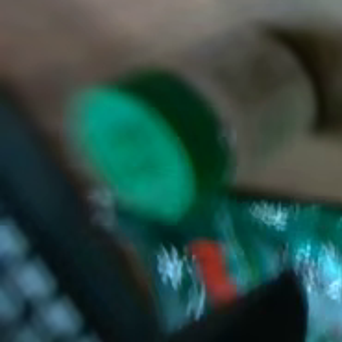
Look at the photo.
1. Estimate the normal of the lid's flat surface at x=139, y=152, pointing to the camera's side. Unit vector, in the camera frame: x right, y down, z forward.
x=-0.73, y=0.51, z=-0.46
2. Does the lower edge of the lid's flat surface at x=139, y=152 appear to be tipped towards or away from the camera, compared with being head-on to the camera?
away
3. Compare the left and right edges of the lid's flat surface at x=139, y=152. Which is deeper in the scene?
left
